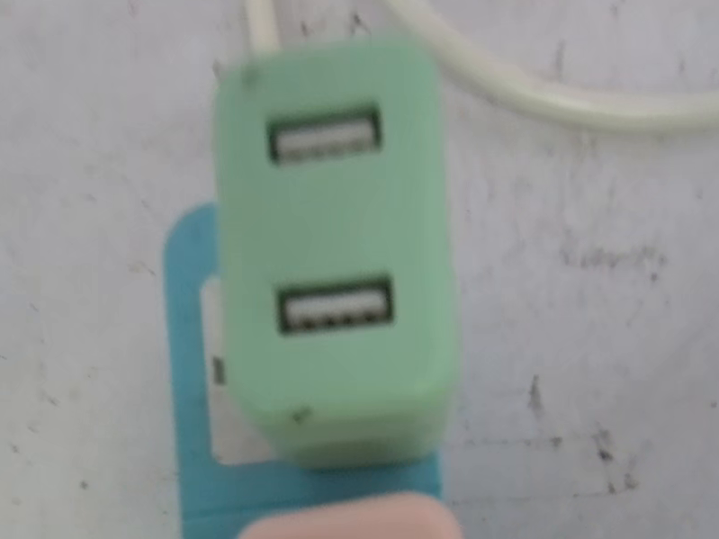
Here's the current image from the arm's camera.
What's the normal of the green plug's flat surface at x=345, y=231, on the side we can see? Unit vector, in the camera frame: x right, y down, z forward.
x=-0.05, y=-0.40, z=-0.92
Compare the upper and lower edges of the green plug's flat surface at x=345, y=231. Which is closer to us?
The lower edge.
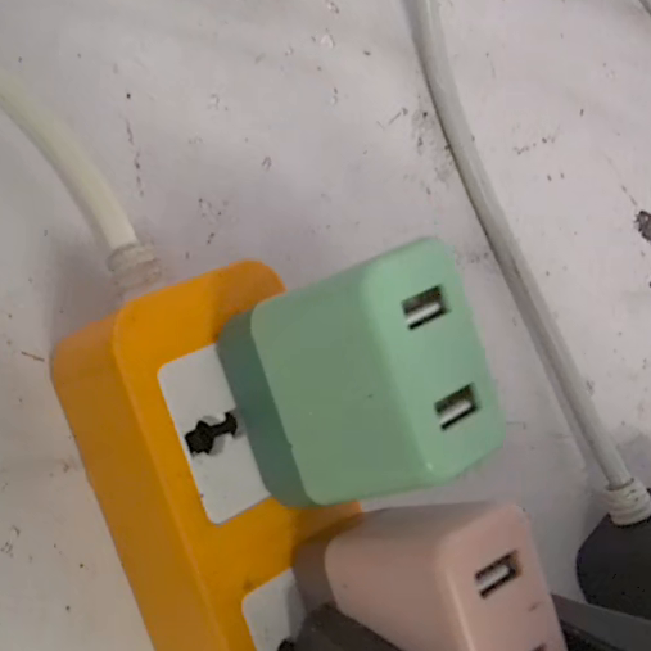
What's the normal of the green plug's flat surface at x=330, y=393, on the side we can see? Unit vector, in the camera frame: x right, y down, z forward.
x=-0.60, y=0.29, z=-0.75
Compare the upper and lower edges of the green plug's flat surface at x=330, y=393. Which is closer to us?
The upper edge.
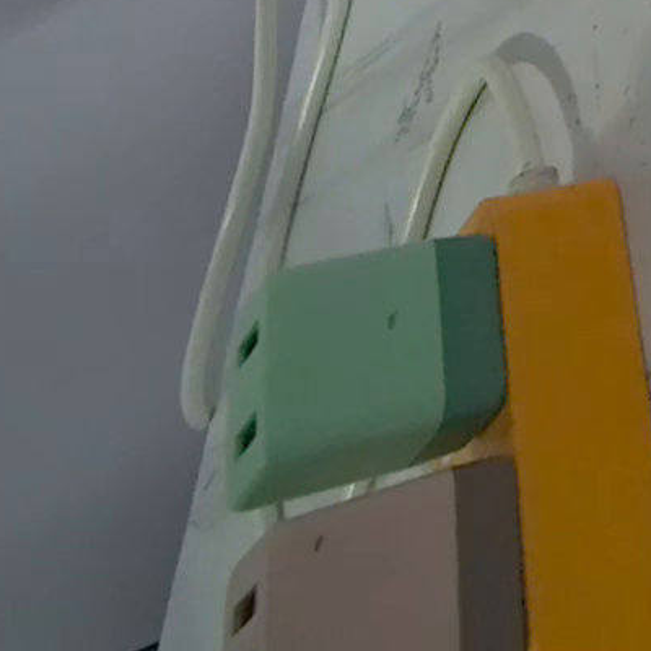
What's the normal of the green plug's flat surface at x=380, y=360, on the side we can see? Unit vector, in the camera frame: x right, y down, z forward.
x=0.24, y=-0.38, z=-0.90
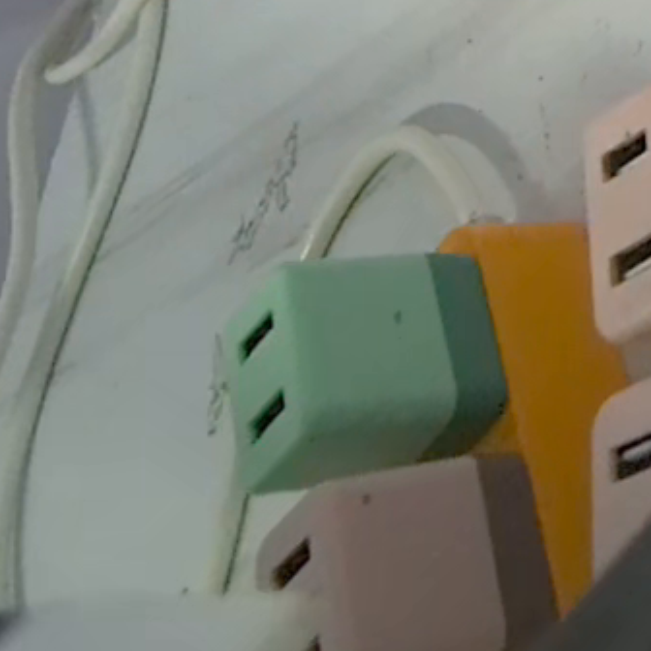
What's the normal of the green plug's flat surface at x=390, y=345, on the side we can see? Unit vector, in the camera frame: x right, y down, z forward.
x=0.42, y=-0.52, z=-0.74
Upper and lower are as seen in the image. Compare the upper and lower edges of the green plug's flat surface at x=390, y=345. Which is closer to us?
The lower edge.
